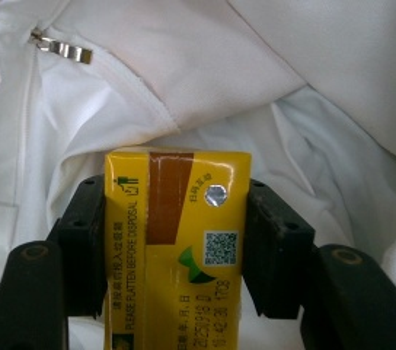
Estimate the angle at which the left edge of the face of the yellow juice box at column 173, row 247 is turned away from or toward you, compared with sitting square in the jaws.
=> 0 deg.
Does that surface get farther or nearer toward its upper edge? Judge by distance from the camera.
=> Nearer.
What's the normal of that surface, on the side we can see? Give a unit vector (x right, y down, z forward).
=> x=0.19, y=0.16, z=-0.97
